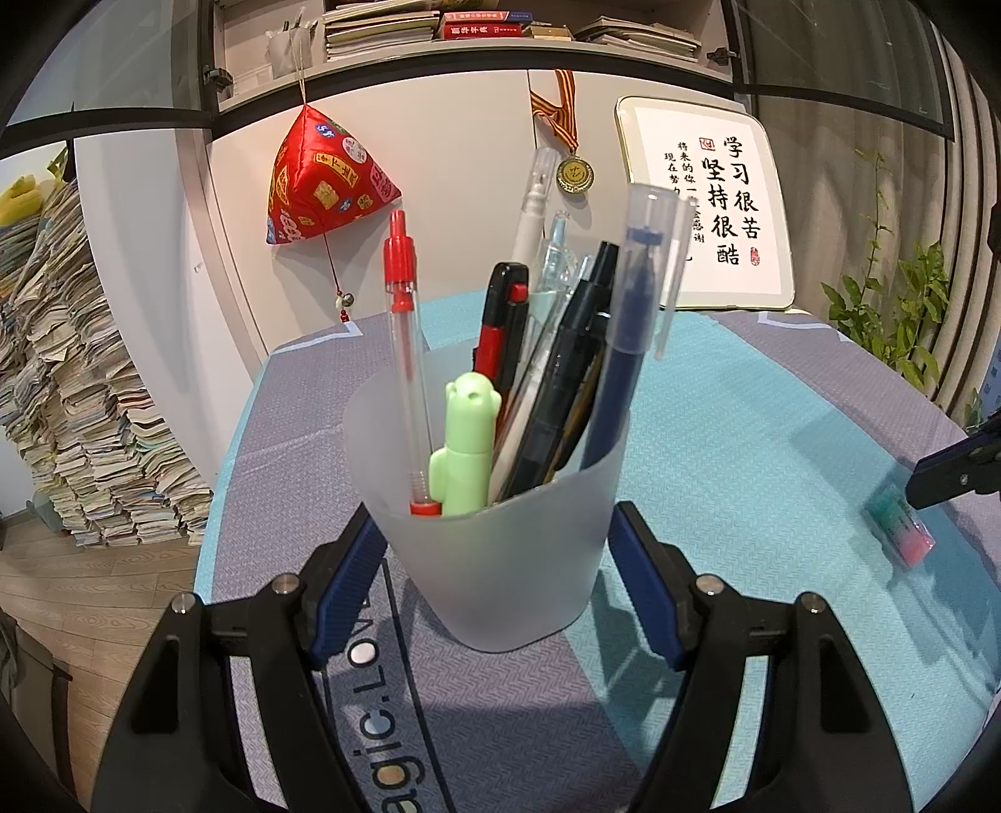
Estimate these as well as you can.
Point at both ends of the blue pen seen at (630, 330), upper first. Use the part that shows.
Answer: (656, 187) and (594, 471)
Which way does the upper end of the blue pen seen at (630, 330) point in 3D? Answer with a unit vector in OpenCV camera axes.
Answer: (0.08, -0.85, -0.52)
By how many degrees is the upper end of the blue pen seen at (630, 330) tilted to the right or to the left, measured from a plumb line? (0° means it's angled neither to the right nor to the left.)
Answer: Right by 8 degrees.
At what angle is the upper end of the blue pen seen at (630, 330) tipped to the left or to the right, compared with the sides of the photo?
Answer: Right by 12 degrees.
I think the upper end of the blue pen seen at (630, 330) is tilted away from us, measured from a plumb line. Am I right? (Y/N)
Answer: Y
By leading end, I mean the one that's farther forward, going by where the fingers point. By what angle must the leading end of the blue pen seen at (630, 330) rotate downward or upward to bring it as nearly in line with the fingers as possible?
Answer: Turn it up by 73 degrees.
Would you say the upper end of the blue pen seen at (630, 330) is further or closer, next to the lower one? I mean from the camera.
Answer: Closer.
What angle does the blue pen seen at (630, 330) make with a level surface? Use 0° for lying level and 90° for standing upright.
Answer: 78 degrees.
